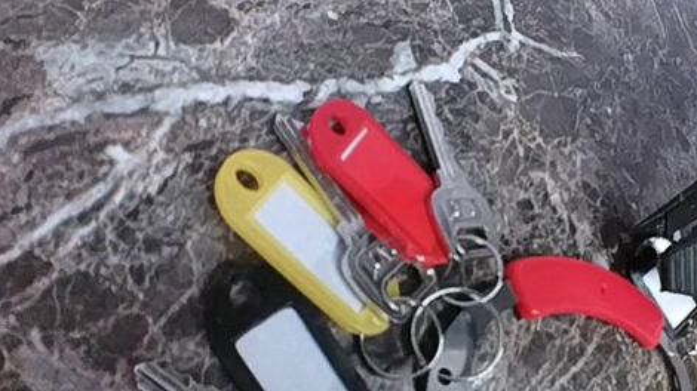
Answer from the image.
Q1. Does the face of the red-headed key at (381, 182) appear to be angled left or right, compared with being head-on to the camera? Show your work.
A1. Normal (right, down, forward): x=0.51, y=-0.40, z=-0.76
Result: right

